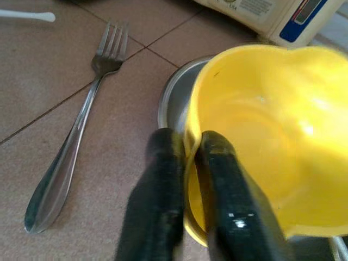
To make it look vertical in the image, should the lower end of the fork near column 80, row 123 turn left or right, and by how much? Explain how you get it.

Ends: lower column 35, row 233; upper column 120, row 26
Result: turn it 22° right

